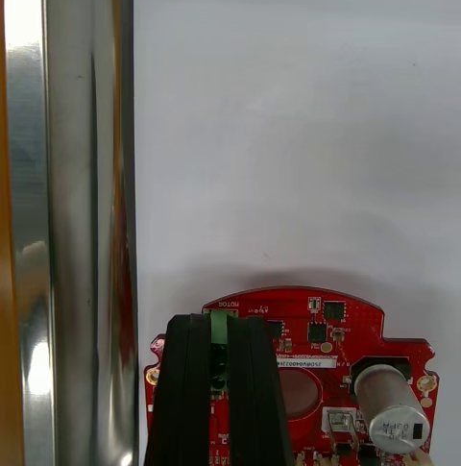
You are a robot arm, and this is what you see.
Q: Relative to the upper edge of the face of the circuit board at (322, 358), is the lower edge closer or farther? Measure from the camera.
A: Farther
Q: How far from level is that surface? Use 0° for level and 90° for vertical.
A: 6°
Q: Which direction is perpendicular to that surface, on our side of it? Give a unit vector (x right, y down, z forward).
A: [0.01, 0.28, -0.96]
